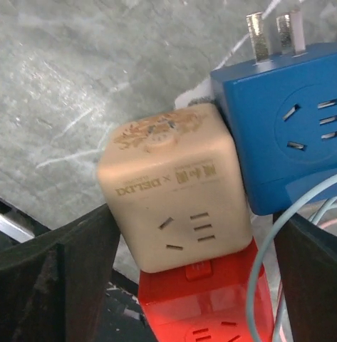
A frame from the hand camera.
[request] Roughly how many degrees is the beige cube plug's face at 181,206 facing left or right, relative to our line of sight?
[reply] Right by 4 degrees.
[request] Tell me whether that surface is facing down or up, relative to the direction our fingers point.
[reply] Up.
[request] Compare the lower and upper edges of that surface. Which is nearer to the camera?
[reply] The upper edge.
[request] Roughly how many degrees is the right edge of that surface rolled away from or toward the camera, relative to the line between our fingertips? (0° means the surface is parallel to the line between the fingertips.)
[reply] Away from the camera by 8 degrees.
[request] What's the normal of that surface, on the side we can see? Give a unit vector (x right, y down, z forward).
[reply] [0.02, 0.46, -0.89]
